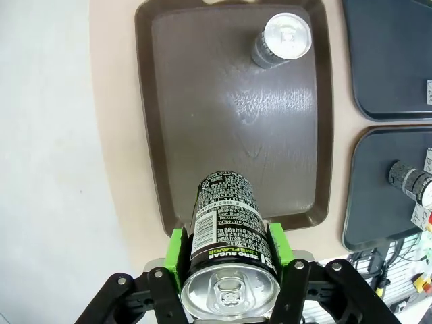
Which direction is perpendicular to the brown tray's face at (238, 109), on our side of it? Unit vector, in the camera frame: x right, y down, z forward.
(0.01, 0.29, -0.96)
